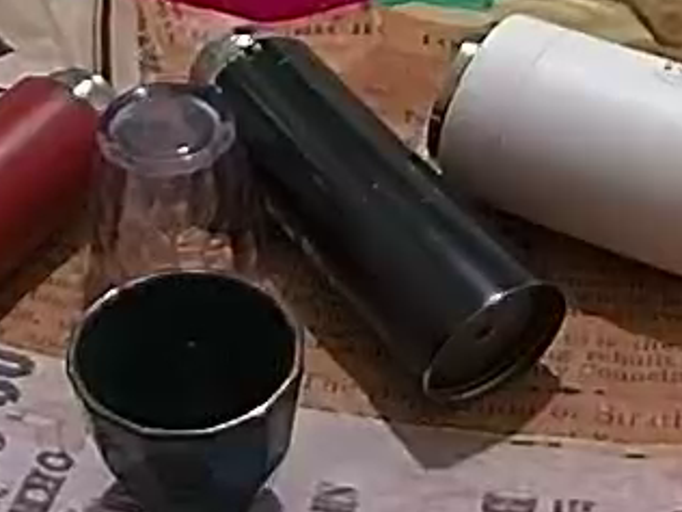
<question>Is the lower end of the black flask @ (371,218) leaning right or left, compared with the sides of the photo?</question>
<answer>right</answer>
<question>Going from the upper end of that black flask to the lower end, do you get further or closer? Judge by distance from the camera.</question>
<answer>closer</answer>
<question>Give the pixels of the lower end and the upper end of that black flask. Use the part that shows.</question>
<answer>(512,389) and (233,41)</answer>
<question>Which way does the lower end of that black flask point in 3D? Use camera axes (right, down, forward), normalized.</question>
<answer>[0.48, 0.67, -0.57]</answer>
